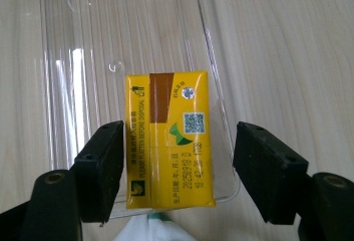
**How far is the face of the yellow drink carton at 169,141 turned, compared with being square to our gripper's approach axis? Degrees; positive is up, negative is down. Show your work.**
Normal (right, down, forward): (0.02, -0.16, -0.99)
Fingers: (-0.09, -0.29, 0.95)
Result: 26

